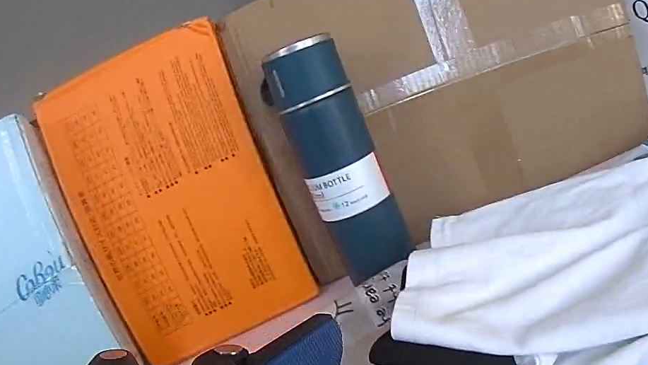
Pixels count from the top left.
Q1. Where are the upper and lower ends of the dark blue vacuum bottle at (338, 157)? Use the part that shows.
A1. (296, 41) and (385, 270)

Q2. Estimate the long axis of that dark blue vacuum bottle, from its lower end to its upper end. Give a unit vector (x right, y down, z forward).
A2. (-0.38, -0.91, -0.18)

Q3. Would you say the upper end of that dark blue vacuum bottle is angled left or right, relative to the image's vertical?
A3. Left.

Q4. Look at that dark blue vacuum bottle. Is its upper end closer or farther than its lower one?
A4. Closer.

